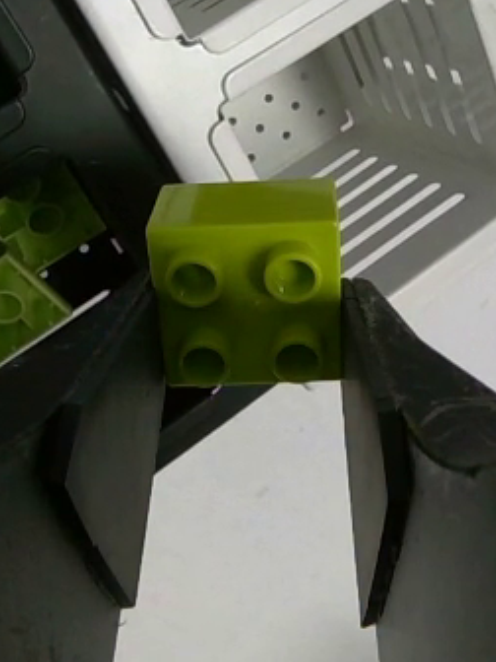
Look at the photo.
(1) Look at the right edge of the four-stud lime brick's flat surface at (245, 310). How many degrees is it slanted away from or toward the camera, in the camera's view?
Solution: Toward by 2°
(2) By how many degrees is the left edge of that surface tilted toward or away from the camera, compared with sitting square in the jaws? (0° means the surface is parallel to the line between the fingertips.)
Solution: Toward by 2°
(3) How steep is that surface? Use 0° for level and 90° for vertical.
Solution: 24°
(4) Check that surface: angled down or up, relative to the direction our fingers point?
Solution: Up
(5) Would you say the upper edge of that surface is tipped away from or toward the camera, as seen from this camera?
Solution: Toward
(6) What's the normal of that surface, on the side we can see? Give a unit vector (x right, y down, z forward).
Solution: (-0.02, 0.53, -0.85)
